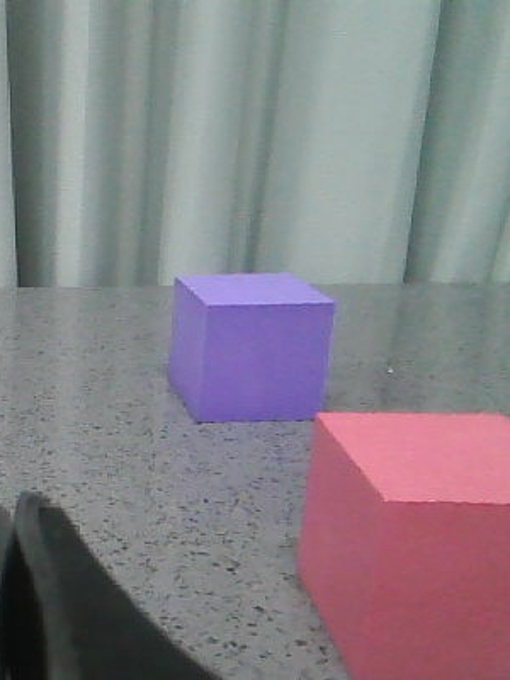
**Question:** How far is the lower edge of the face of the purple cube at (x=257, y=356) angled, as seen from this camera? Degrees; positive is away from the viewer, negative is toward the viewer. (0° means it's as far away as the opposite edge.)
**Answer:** 21

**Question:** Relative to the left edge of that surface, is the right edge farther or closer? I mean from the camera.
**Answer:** Farther.

